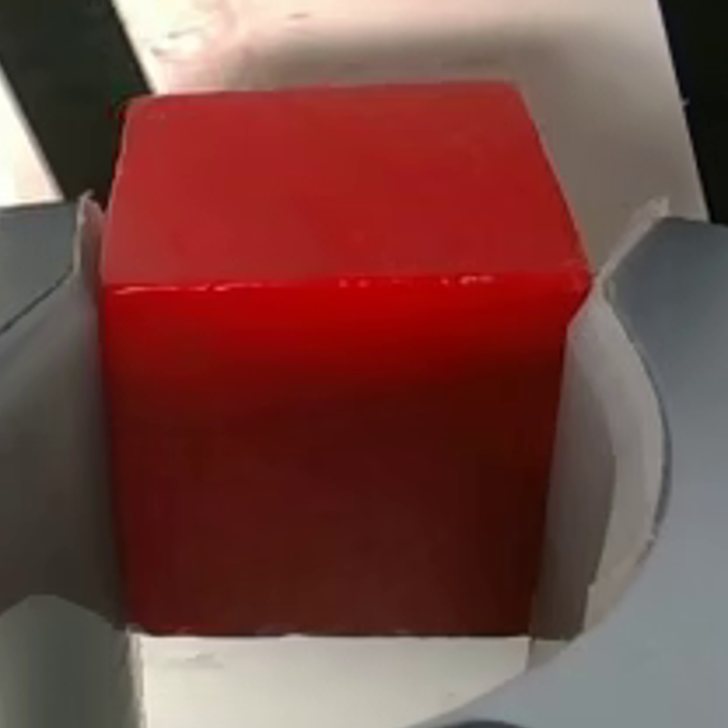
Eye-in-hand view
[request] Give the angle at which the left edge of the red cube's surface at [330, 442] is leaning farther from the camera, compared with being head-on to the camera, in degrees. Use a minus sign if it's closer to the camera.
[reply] -3
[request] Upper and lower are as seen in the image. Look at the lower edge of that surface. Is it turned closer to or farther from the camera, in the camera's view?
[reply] farther
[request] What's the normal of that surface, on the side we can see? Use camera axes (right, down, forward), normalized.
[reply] (0.07, 0.51, -0.86)
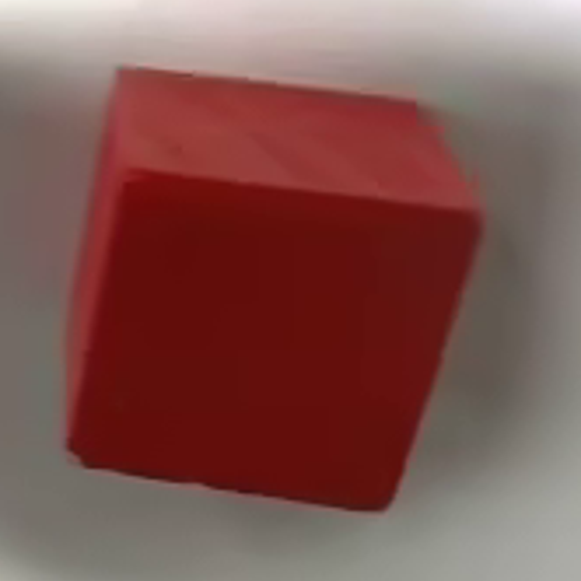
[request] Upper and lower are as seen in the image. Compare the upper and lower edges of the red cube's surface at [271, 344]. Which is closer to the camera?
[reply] upper
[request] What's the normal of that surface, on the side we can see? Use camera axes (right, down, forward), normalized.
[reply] (0.14, 0.42, -0.90)
